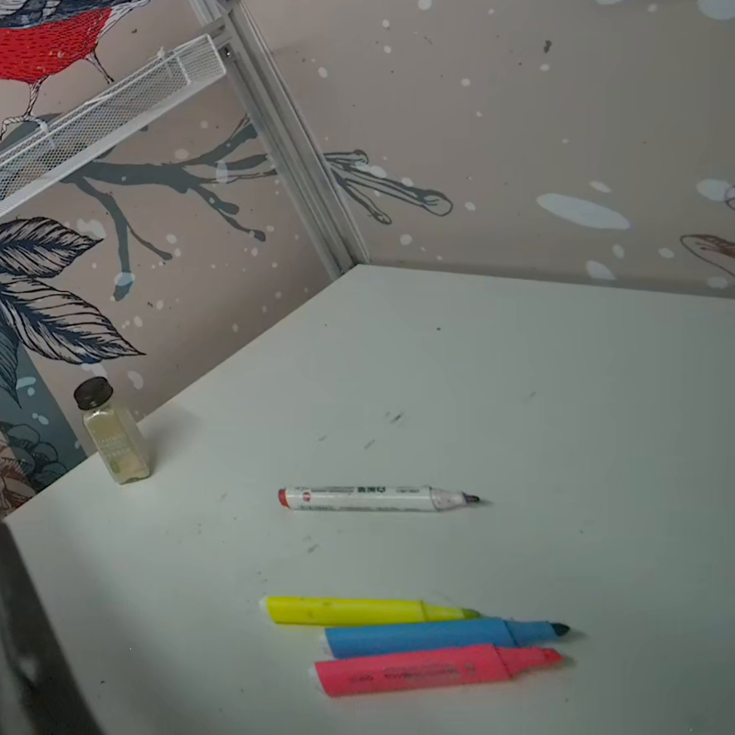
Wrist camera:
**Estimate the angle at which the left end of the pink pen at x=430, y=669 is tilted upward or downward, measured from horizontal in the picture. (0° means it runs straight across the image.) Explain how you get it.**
Ends: left x=317, y=680; right x=561, y=656
Result: downward by 6 degrees

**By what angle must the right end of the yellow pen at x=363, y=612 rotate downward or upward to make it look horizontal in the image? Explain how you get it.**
Ends: right x=478, y=613; left x=263, y=611
Result: turn it upward by 1 degree

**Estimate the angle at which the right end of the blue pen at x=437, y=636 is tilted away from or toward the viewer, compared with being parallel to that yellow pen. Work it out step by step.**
Ends: right x=569, y=629; left x=325, y=642
Axis, left to right (right, down, forward): (0.94, -0.34, 0.05)
Other ends: right x=478, y=613; left x=263, y=611
Other axis, left to right: (0.95, -0.30, -0.10)
Result: away from the viewer by 8 degrees

